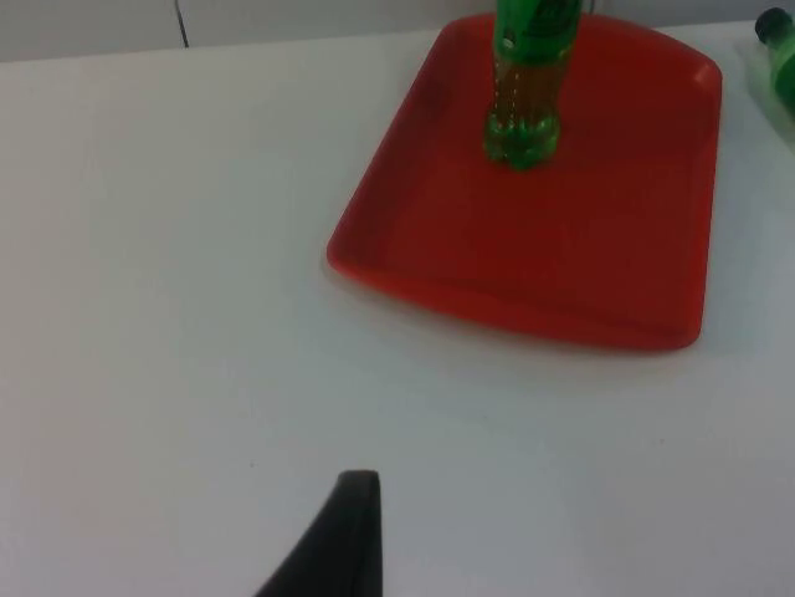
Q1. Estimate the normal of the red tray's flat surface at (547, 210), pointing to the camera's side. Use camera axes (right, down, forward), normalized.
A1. (0.00, -0.65, -0.76)

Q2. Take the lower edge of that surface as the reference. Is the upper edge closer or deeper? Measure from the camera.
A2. Deeper.

